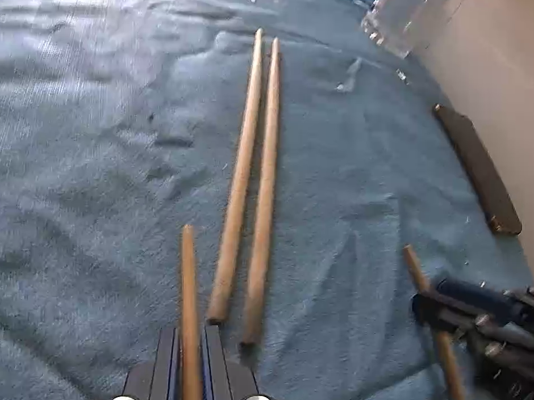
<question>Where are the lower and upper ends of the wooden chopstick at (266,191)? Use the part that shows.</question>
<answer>(248,344) and (275,38)</answer>
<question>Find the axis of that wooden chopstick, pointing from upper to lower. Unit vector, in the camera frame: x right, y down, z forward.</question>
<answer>x=-0.08, y=0.79, z=-0.61</answer>
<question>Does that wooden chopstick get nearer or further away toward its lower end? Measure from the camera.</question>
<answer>nearer</answer>
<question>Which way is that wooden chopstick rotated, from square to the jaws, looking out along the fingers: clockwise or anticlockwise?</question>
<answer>clockwise</answer>
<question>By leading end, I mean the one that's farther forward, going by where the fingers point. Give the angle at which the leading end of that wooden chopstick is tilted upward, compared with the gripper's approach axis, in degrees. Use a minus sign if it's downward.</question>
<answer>47</answer>
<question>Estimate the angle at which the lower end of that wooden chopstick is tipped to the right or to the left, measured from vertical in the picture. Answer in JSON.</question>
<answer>{"direction": "left", "degrees": 5}</answer>
